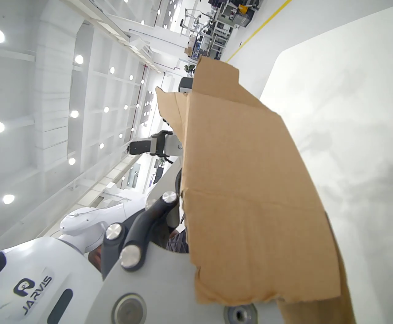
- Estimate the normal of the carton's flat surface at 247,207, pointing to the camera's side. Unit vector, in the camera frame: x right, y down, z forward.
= x=0.15, y=-0.46, z=-0.88
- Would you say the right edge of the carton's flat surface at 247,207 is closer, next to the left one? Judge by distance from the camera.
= no
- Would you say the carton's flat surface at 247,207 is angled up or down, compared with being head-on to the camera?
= up
